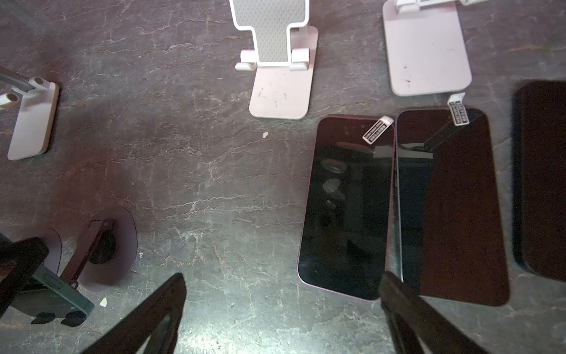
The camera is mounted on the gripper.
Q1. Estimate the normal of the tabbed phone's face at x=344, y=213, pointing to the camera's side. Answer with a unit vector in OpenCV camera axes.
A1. x=-0.20, y=-0.20, z=-0.96

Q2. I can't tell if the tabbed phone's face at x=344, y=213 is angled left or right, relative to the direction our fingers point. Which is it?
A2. Left

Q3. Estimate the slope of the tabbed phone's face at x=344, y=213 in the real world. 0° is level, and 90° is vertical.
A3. 2 degrees

